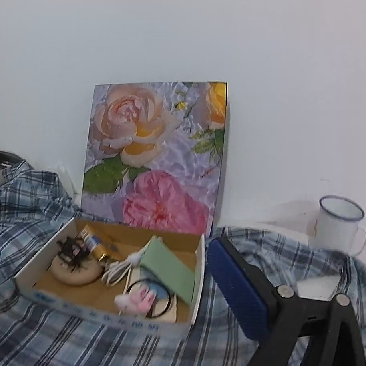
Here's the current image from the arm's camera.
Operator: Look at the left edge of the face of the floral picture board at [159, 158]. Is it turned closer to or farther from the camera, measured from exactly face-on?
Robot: Farther
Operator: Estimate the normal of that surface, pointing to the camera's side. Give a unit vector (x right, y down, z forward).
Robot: (-0.25, 0.04, -0.97)
